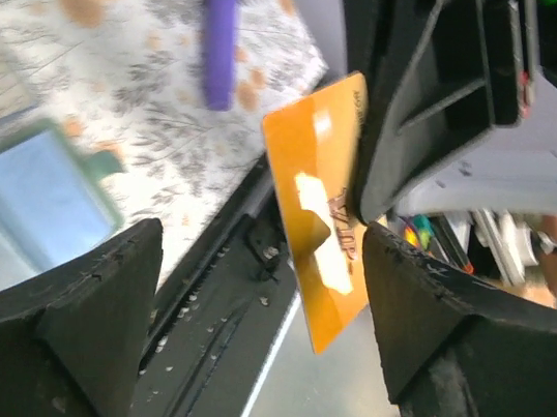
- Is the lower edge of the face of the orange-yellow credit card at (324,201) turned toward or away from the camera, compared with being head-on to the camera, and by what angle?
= away by 12 deg
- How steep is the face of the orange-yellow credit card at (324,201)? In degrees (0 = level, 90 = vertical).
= 22 deg
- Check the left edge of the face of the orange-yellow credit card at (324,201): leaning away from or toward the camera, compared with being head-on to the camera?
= toward
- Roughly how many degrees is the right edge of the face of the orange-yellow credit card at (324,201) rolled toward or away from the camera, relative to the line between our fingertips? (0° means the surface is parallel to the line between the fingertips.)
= away by 40 deg
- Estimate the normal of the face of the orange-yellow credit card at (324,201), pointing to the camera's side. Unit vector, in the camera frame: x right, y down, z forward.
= [0.67, 0.15, -0.73]
